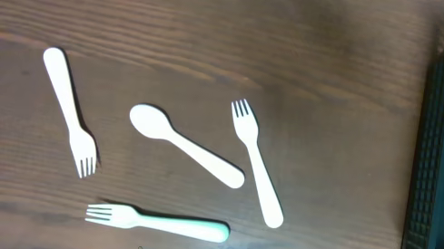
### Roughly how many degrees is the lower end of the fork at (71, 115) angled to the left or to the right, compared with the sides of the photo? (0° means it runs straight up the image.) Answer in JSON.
{"direction": "right", "degrees": 18}

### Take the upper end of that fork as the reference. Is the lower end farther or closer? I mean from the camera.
closer

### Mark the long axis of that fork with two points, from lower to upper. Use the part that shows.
(91, 175) and (50, 47)

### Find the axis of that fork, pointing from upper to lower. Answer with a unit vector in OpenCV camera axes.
(0.29, 0.93, -0.21)

